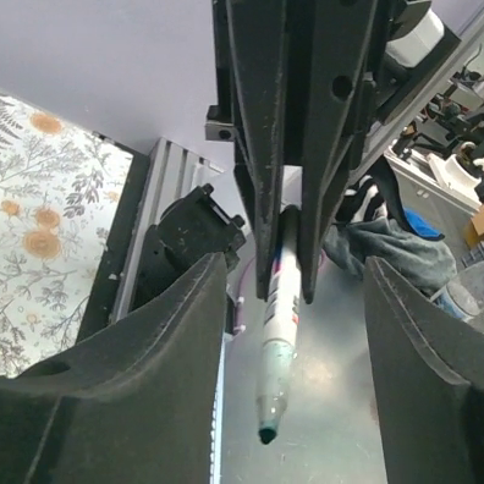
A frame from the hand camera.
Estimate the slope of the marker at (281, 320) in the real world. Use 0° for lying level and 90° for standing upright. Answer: 7 deg
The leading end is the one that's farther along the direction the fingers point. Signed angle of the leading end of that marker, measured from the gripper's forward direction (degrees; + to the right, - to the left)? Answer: 1
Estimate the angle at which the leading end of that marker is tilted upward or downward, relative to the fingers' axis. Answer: Down by 25 deg
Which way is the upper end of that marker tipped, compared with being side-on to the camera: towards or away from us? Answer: Away
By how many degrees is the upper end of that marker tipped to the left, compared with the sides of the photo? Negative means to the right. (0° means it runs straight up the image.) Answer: -6
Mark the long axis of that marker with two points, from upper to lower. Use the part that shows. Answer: (292, 208) and (269, 443)
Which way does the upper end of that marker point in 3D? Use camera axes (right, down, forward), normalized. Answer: (0.13, -0.49, 0.86)
